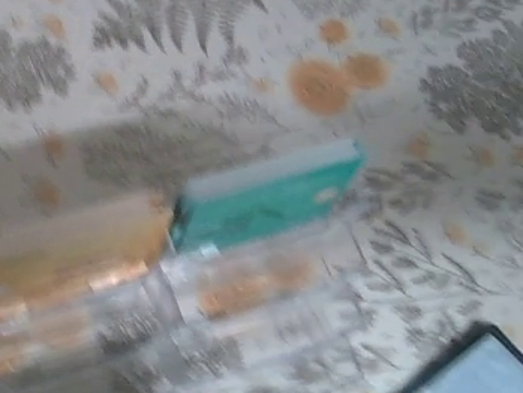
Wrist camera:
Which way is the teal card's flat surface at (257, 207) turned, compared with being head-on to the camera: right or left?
Right
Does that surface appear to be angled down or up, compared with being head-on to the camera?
Down
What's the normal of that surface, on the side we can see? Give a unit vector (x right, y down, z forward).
x=0.50, y=0.75, z=-0.44
